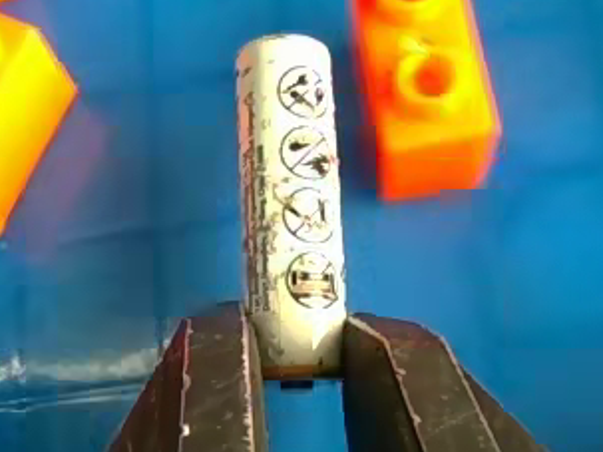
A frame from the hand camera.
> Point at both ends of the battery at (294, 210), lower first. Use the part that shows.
(304, 377) and (282, 34)
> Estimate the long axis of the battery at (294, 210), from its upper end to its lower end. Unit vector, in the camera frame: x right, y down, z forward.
x=0.06, y=0.90, z=-0.43
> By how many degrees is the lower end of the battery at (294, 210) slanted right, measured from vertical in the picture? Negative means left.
4
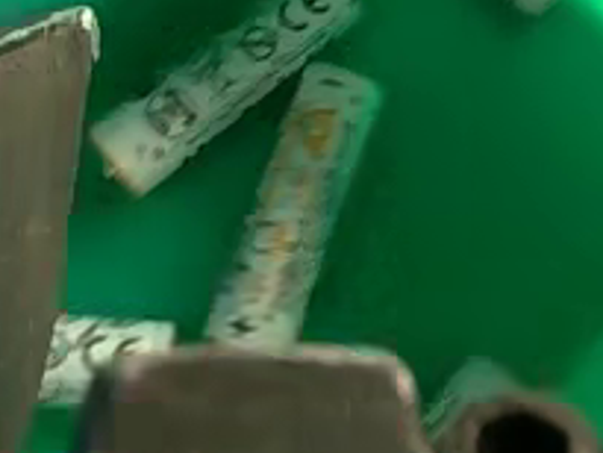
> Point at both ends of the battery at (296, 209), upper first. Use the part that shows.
(345, 70) and (245, 352)
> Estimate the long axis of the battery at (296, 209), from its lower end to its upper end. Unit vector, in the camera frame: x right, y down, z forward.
x=0.33, y=-0.94, z=0.11
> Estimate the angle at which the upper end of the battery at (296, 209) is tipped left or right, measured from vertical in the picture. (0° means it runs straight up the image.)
20 degrees right
